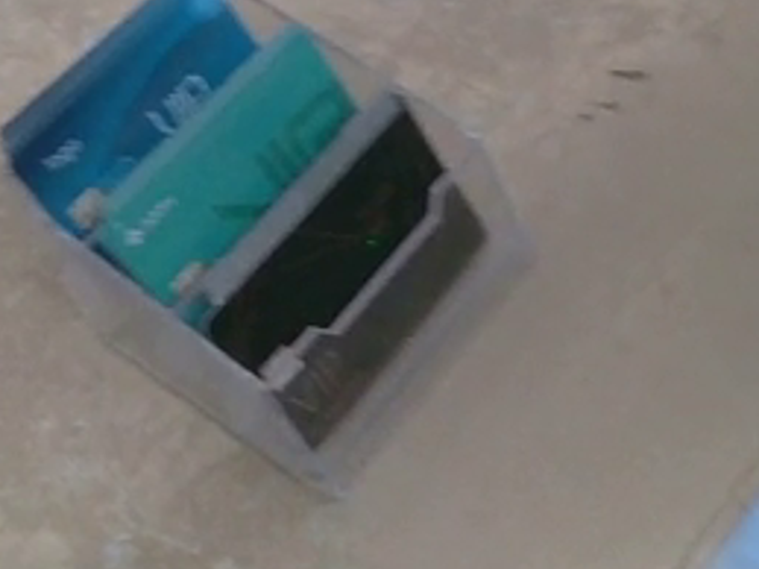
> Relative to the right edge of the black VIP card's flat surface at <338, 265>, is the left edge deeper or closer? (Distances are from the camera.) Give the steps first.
Normal (right, down, forward): [0.54, -0.05, -0.84]
Result: closer
